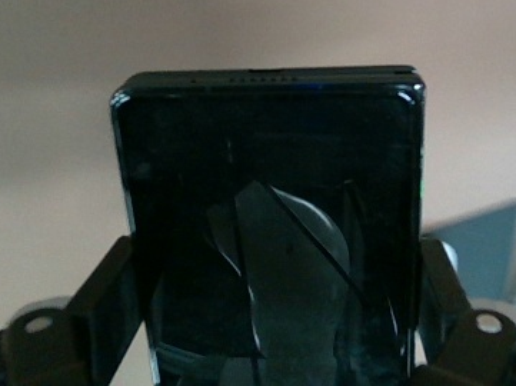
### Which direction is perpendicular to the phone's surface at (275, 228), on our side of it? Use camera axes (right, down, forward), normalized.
[-0.13, 0.53, -0.84]

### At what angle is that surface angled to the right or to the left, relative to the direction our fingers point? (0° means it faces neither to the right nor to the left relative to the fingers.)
Left by 2 degrees.

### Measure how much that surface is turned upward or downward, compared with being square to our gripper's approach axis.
Down by 12 degrees.

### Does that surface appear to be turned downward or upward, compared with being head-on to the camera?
Down.

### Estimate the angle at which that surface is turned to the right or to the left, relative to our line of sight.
Left by 7 degrees.

